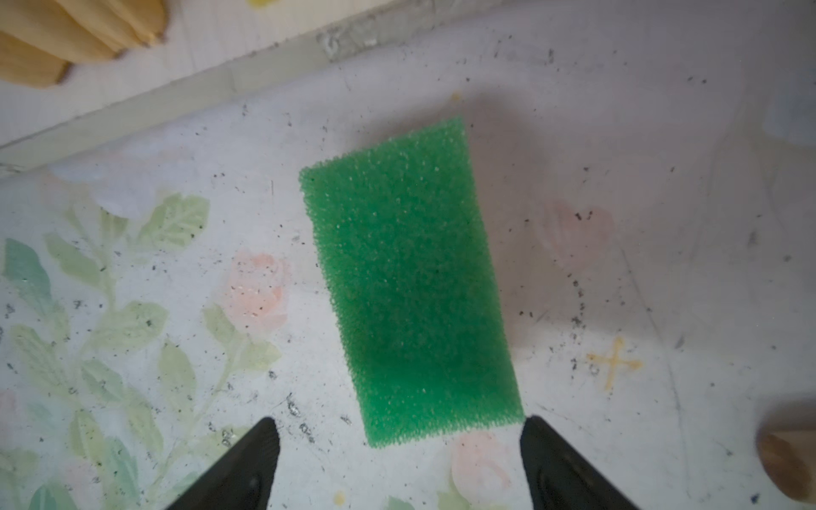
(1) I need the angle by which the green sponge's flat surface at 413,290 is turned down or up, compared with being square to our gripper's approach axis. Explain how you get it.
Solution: Normal (right, down, forward): x=-0.09, y=0.04, z=-0.99
Fingers: x=-0.03, y=-0.41, z=0.91
Result: Up by 22 degrees.
